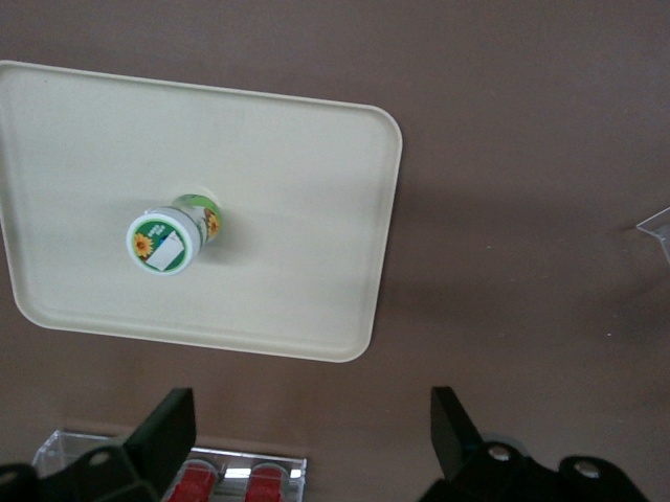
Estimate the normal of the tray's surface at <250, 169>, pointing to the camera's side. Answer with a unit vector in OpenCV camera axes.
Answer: (-0.03, 0.34, -0.94)
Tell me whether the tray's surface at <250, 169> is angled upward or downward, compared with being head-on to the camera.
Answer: Downward
